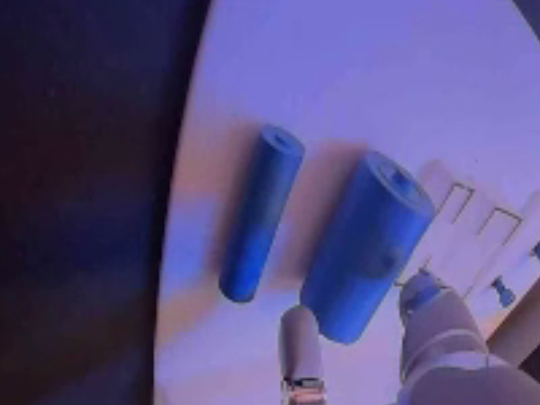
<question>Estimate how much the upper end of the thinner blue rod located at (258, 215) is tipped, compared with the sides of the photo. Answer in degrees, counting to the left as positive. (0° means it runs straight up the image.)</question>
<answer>-17</answer>
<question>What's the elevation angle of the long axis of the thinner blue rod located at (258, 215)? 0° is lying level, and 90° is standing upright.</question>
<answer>0°</answer>
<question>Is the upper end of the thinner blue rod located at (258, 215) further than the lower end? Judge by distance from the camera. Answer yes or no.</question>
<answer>no</answer>
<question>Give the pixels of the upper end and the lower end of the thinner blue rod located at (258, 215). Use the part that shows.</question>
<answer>(286, 131) and (233, 300)</answer>
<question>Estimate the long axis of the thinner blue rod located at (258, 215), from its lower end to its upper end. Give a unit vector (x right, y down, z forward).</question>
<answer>x=0.33, y=-0.82, z=-0.47</answer>
